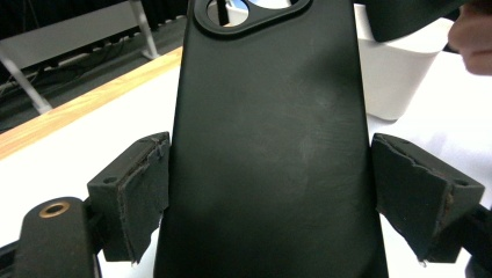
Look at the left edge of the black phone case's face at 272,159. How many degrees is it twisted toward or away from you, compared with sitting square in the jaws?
Away from me by 5 degrees.
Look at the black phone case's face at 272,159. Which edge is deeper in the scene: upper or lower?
The upper edge.
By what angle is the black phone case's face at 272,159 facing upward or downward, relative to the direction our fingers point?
Upward by 31 degrees.
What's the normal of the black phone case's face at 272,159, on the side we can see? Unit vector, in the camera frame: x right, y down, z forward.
(-0.09, -0.24, -0.97)
